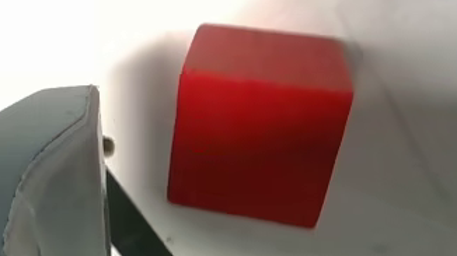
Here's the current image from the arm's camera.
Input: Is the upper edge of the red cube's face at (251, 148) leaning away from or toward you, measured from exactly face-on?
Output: Toward me.
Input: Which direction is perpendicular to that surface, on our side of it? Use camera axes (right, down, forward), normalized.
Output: x=-0.11, y=0.42, z=-0.90
